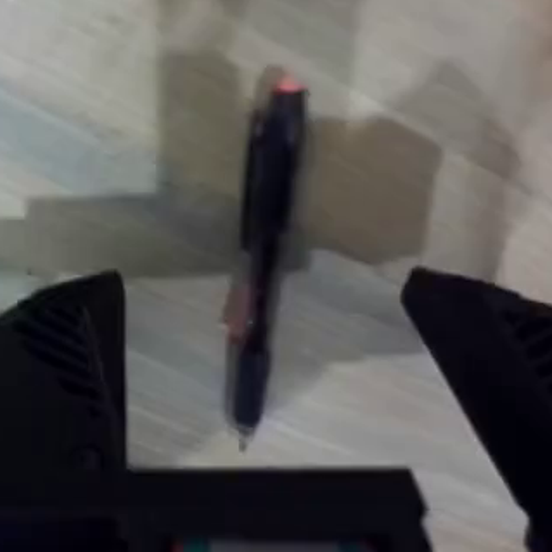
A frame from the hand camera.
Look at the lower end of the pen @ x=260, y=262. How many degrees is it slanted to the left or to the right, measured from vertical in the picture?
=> 7 deg to the left
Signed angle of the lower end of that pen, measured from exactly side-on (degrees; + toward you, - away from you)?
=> -31
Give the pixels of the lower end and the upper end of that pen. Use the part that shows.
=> x=238, y=448 and x=282, y=76
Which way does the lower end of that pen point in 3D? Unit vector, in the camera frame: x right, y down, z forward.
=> (-0.12, 0.86, 0.50)
